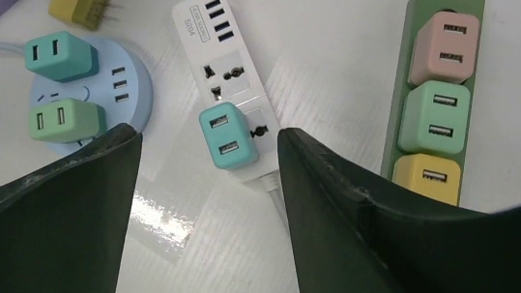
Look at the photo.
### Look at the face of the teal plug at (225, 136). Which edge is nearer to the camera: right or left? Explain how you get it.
Normal (right, down, forward): [-0.13, -0.04, -0.99]
Result: Right.

